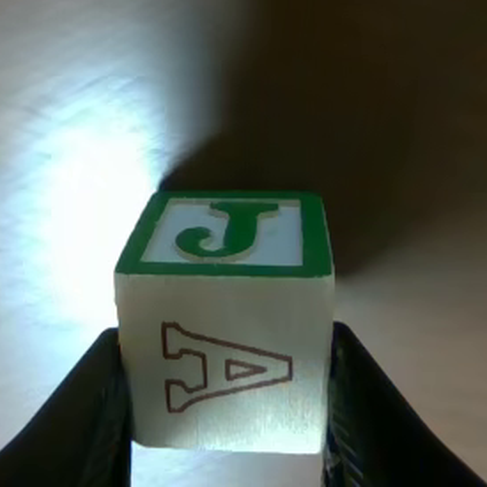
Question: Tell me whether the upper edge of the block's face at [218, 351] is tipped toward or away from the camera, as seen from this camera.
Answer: toward

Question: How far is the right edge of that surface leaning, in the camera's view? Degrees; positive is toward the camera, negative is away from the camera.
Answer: 4

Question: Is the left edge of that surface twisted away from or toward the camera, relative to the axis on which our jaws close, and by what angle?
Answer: 3° away

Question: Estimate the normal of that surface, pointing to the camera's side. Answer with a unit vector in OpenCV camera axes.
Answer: (-0.02, 0.45, -0.89)

